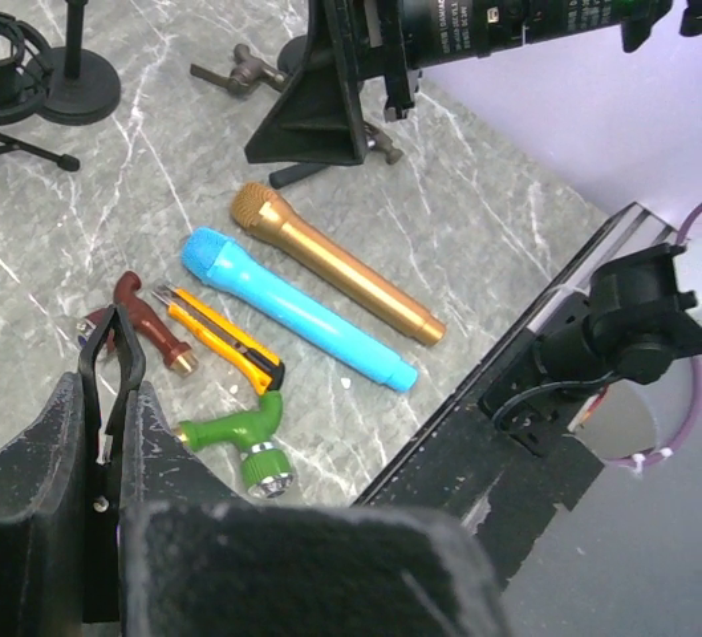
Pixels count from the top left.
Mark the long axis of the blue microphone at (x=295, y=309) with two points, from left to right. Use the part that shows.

(x=187, y=241) and (x=412, y=384)

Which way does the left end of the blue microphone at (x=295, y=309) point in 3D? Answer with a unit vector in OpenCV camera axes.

(-0.80, -0.54, -0.26)

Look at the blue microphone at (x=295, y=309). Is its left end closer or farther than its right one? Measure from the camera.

closer

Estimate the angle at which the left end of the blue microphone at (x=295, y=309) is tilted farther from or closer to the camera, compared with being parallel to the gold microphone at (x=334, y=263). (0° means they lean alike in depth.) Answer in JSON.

{"direction": "closer", "degrees": 4}

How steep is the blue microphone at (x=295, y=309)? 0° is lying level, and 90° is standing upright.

6 degrees

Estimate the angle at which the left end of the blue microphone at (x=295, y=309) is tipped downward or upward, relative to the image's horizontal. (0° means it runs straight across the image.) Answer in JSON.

{"direction": "up", "degrees": 32}

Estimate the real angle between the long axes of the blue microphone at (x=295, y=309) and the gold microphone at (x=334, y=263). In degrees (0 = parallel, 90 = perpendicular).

6 degrees

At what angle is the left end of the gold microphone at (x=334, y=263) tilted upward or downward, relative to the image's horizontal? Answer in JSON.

{"direction": "up", "degrees": 36}

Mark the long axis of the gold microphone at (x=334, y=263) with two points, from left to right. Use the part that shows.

(x=238, y=193) and (x=438, y=340)

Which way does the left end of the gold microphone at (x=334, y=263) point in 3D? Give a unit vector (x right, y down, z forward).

(-0.77, -0.61, -0.19)

